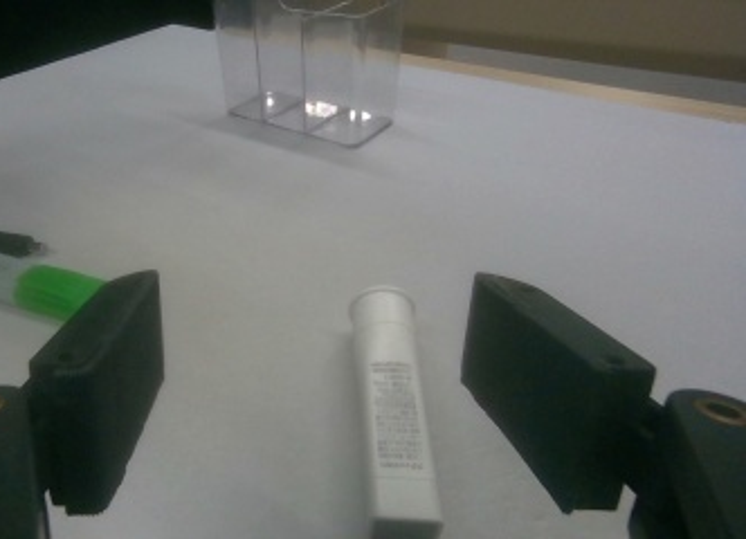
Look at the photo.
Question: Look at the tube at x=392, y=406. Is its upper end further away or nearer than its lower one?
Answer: further away

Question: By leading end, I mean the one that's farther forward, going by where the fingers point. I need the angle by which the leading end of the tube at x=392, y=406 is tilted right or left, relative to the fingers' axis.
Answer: right by 5 degrees

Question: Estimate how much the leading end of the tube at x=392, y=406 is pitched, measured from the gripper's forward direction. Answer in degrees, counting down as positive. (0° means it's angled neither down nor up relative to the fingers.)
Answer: -25

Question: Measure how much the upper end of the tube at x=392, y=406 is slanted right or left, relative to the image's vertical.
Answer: left by 7 degrees

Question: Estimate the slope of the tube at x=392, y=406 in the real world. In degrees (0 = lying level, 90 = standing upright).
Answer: 1 degree

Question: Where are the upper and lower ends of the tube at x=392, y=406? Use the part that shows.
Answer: x=377, y=289 and x=409, y=538

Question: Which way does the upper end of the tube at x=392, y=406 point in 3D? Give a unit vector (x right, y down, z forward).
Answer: (-0.08, -0.66, 0.74)

